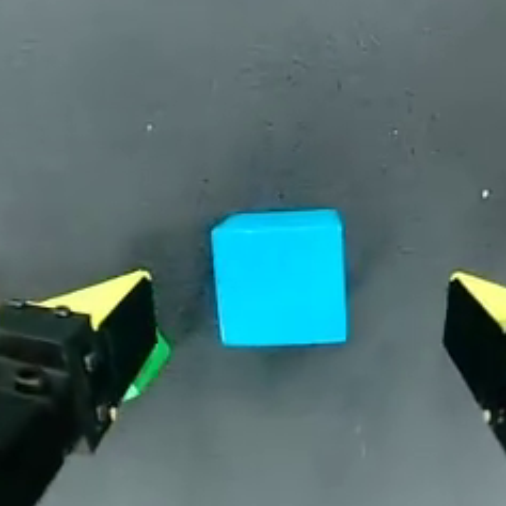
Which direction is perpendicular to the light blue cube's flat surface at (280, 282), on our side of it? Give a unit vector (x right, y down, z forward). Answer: (-0.11, 0.17, -0.98)
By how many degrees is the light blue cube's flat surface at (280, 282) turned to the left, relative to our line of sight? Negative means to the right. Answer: 3
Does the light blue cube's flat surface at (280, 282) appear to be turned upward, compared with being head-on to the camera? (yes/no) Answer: no
